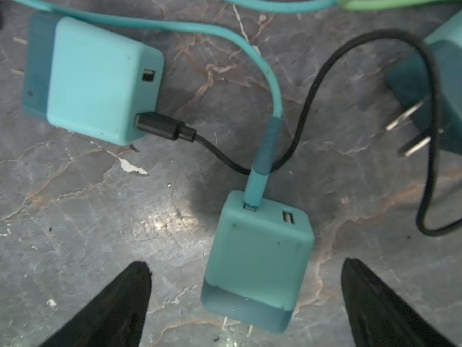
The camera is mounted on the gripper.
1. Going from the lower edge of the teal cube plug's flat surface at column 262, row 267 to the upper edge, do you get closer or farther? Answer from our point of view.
closer
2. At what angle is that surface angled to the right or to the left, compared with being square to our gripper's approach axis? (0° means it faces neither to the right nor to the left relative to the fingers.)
left by 5°
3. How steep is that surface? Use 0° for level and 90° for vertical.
10°
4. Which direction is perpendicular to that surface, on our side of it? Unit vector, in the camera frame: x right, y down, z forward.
x=-0.12, y=0.14, z=-0.98
